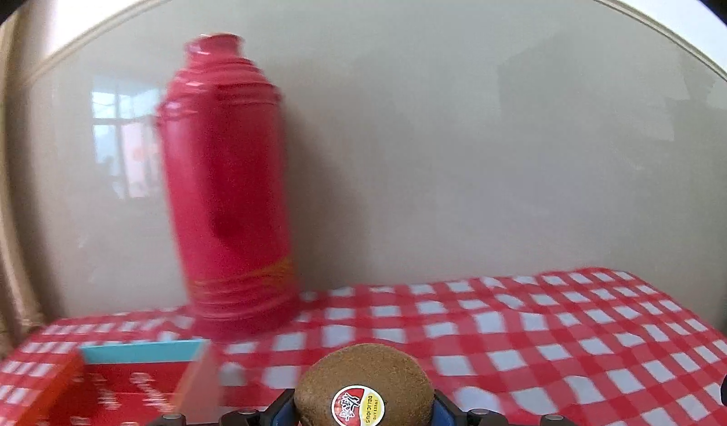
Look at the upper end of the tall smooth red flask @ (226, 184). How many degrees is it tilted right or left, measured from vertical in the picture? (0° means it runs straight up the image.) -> Left by 4°.
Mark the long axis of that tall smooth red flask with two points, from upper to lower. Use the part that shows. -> (224, 33) and (247, 336)
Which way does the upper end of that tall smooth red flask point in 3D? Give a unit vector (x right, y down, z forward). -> (-0.01, -0.99, -0.17)
